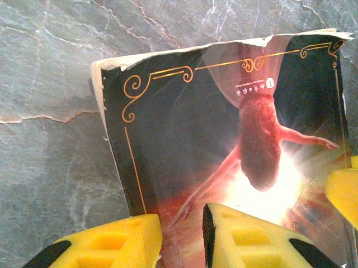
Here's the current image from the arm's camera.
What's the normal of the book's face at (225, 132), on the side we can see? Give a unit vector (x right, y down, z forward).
(0.40, 0.09, -0.91)
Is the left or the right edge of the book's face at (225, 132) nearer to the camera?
left
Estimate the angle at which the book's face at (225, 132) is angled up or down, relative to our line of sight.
6 deg down
